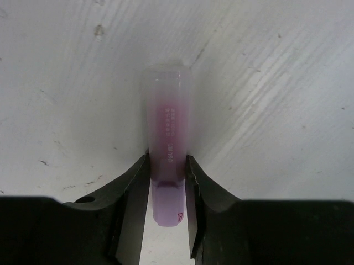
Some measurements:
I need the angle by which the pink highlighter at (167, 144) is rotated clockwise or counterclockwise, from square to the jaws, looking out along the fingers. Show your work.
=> Ends: upper (165, 63); lower (169, 226)
Axis, lower to upper (right, down, forward): x=0.00, y=-0.90, z=-0.43
Fingers: x=0.01, y=-0.77, z=0.64
Result: 1 degree counterclockwise.
